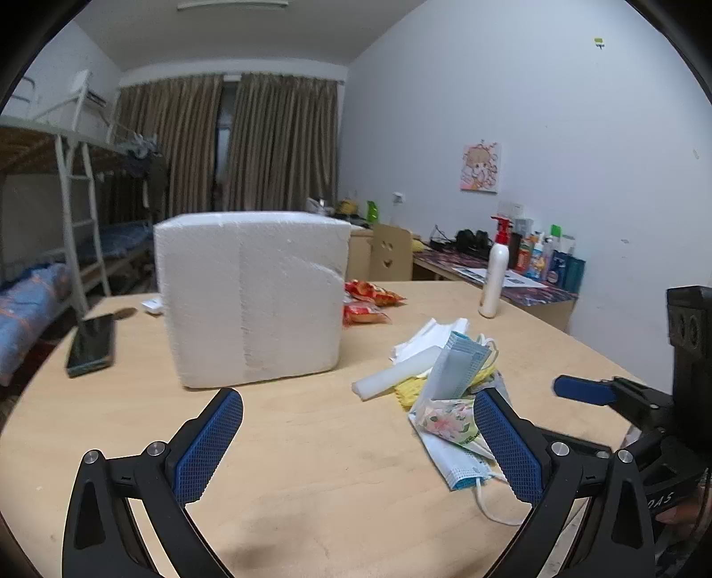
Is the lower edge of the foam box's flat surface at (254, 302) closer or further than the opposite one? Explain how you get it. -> Normal (right, down, forward): x=0.45, y=0.32, z=-0.83
Result: Further.
